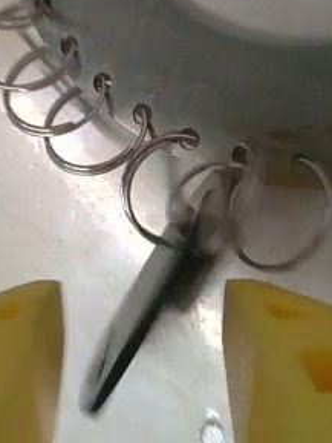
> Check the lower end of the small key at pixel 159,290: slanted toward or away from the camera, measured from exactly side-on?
Away.
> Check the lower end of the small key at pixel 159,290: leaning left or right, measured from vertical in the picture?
Left.
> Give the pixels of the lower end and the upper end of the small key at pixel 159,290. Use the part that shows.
77,404 and 233,185
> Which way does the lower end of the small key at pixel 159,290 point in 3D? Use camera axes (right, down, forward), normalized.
x=-0.53, y=0.74, z=0.41
